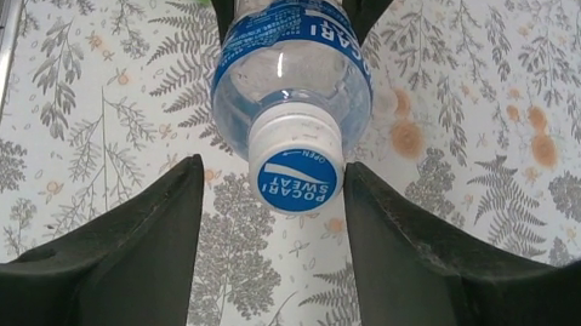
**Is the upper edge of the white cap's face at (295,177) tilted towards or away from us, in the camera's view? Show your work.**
Normal (right, down, forward): (0.03, 0.51, -0.86)
Result: towards

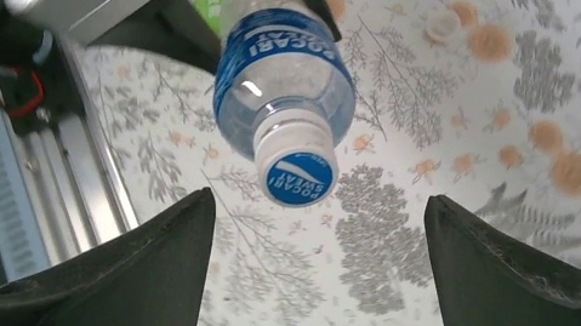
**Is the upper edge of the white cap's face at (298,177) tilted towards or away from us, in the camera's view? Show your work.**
Normal (right, down, forward): (0.11, 0.55, -0.83)
Result: towards

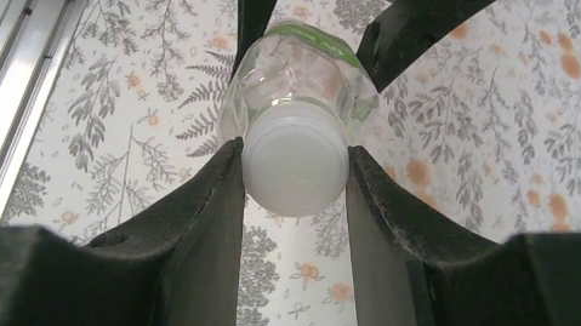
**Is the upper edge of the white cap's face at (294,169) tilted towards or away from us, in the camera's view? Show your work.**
Normal (right, down, forward): (0.00, 0.36, -0.93)
Result: towards

